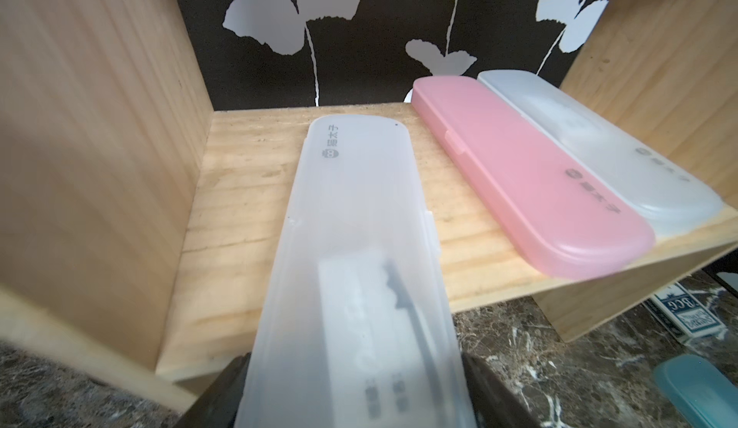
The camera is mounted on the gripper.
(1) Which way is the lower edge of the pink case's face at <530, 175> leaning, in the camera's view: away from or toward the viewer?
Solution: toward
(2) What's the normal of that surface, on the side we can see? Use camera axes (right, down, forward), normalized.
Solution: [0.05, -0.69, -0.72]
